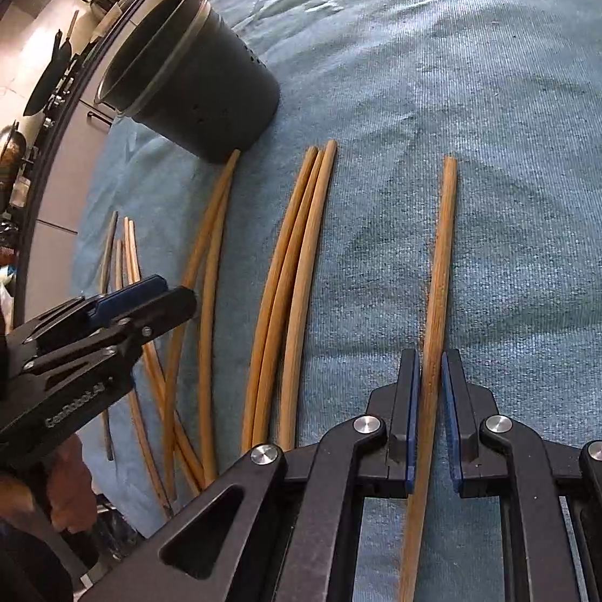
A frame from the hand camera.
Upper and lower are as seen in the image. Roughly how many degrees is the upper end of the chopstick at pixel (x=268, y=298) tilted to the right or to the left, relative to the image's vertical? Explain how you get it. Ends: upper (x=314, y=146); lower (x=245, y=453)
Result: To the right by 13 degrees
